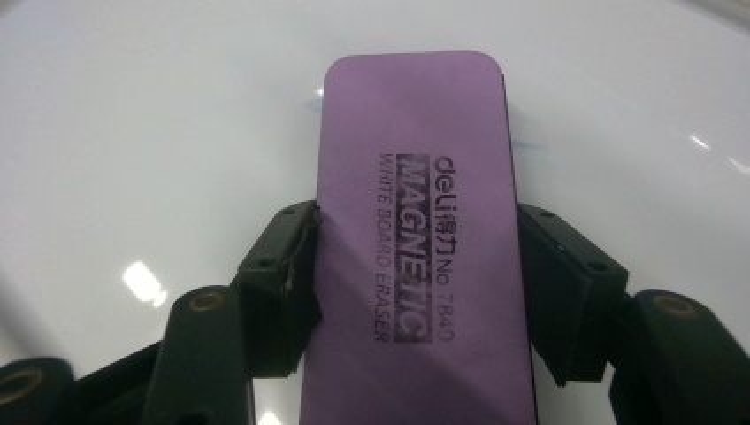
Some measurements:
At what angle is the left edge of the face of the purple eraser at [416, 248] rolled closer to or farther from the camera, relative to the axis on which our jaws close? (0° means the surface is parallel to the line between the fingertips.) 6 deg farther
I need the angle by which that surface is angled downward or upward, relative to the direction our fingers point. 31 deg up
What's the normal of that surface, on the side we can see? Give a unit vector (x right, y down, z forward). x=-0.09, y=-0.23, z=-0.97
